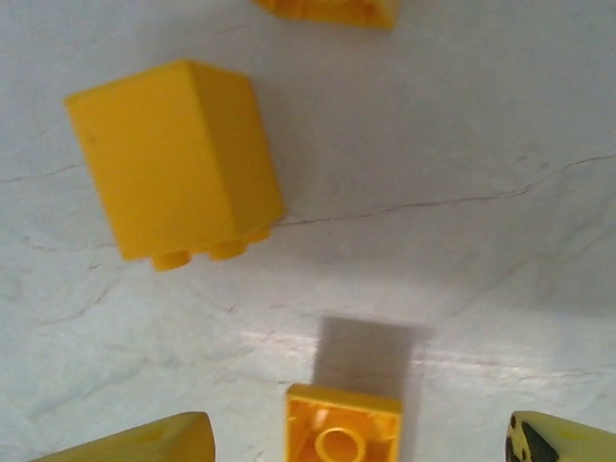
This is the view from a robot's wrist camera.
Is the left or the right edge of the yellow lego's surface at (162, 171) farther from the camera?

The left edge

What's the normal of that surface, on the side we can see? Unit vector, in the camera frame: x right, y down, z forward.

(-0.29, 0.22, -0.93)

